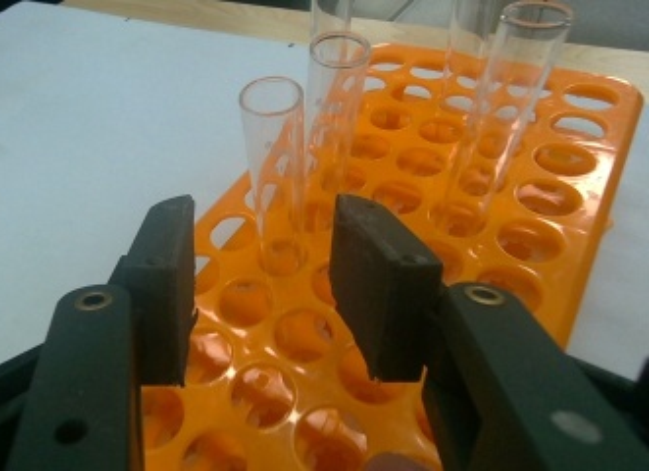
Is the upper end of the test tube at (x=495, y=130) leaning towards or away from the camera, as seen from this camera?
Towards the camera
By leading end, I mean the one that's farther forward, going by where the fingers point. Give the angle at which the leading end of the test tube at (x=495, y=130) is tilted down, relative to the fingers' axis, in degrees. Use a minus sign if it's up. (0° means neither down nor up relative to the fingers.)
52
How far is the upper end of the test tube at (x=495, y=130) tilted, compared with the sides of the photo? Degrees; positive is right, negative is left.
21
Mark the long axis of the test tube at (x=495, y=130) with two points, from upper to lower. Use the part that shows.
(x=544, y=3) and (x=456, y=236)
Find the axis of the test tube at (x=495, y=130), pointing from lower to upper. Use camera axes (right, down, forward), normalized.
(-0.04, -0.56, -0.83)
